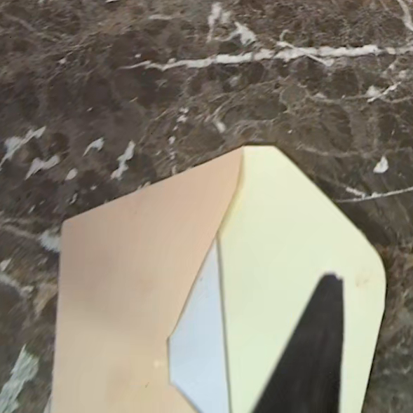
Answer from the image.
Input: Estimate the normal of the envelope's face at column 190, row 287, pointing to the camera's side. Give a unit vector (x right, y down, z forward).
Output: x=-0.52, y=-0.13, z=-0.85
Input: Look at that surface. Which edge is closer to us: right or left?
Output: Right.
